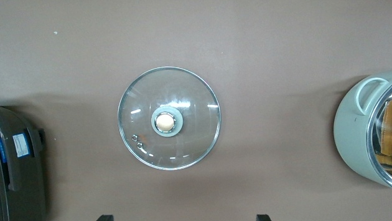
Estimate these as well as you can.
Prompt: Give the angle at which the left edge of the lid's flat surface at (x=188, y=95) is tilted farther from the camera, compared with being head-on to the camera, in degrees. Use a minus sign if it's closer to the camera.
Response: 4

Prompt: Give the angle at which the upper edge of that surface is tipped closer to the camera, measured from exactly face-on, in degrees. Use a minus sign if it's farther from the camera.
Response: 0

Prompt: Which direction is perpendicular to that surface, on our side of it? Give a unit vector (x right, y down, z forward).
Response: [-0.03, 0.05, -1.00]

